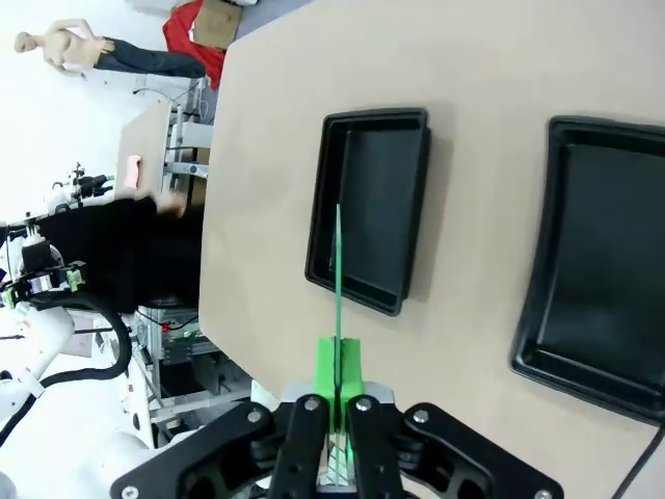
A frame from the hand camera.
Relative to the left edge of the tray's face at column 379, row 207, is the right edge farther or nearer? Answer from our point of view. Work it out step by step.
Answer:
Normal (right, down, forward): [-0.73, 0.00, -0.68]
Result: nearer
